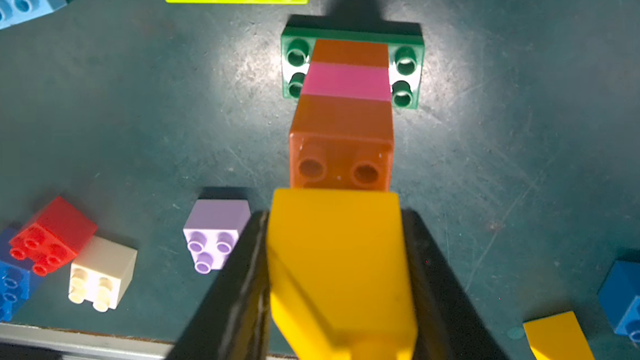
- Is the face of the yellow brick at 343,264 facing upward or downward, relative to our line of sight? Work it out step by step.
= Normal (right, down, forward): (-0.02, -0.56, -0.83)
Result: upward
